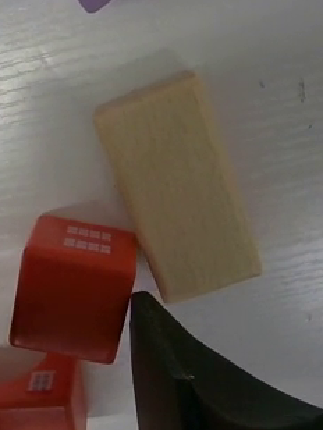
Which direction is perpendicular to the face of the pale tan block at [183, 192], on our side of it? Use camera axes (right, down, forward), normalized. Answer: x=0.06, y=0.31, z=-0.95
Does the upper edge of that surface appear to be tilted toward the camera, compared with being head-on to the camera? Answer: yes
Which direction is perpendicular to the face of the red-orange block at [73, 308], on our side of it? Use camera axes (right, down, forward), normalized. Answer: x=0.09, y=0.26, z=-0.96
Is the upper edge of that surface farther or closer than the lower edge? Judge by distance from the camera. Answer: closer
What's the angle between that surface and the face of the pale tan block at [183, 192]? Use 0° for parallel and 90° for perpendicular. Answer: 3 deg
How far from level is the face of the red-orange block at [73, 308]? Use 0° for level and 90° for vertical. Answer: 3 deg
